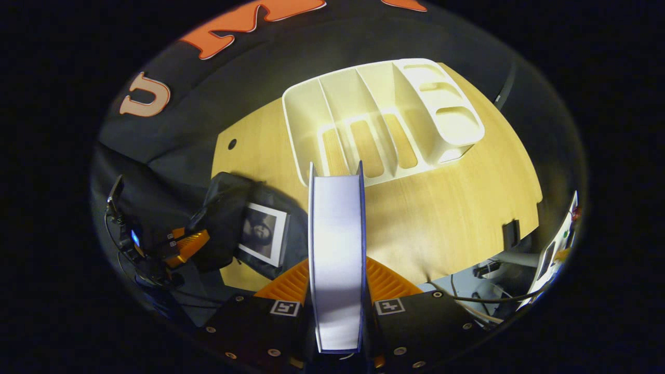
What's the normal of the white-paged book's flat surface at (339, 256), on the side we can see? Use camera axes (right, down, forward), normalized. [-0.01, -0.27, -0.96]
